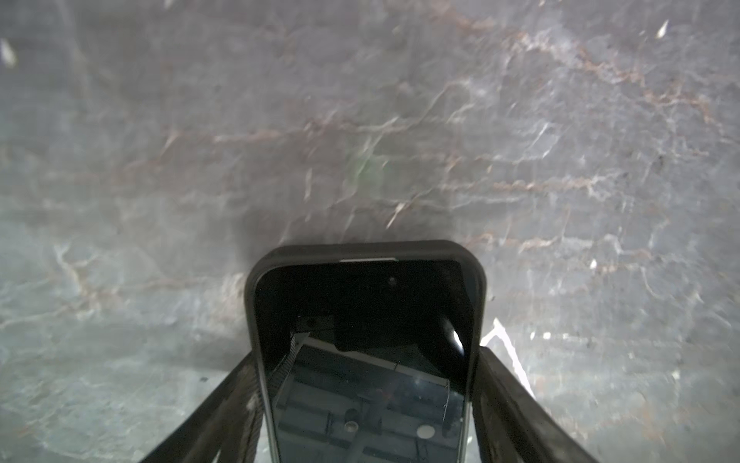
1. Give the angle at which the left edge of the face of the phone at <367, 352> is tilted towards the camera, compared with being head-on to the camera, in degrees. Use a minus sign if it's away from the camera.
5
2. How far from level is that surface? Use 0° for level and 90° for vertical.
4 deg
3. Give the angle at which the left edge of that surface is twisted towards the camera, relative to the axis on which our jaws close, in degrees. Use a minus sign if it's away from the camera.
3
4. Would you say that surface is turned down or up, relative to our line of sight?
down
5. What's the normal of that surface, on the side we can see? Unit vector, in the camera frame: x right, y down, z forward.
x=0.07, y=0.33, z=-0.94
